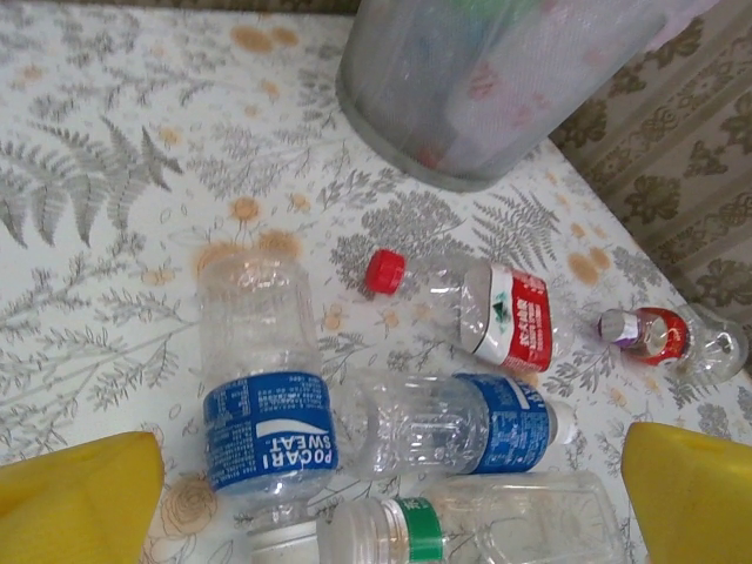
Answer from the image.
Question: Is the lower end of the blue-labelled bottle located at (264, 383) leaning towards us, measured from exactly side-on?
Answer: yes

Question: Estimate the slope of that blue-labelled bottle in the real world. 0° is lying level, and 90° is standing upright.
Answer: 2°

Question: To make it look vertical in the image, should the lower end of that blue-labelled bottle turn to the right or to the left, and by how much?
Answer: turn it left by 7°

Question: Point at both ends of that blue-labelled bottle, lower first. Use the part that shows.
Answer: (283, 526) and (248, 252)

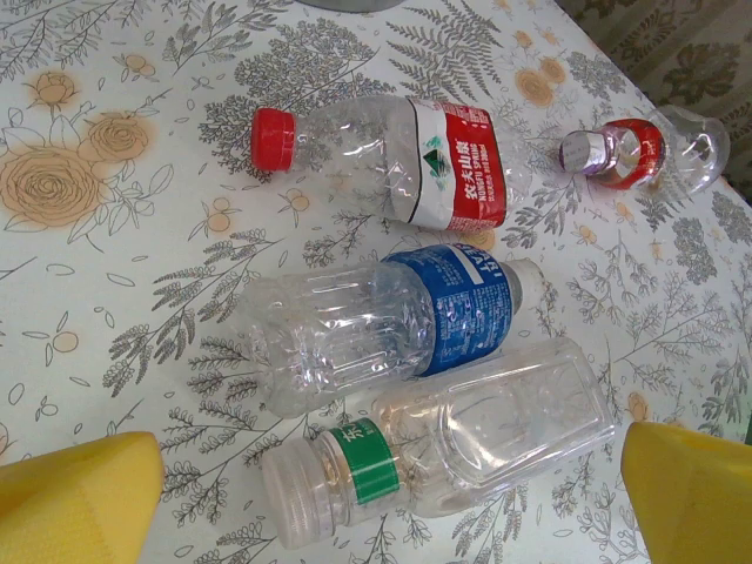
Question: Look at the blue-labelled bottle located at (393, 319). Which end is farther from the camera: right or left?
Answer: right

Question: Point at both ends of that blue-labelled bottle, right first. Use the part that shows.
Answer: (543, 277) and (243, 361)

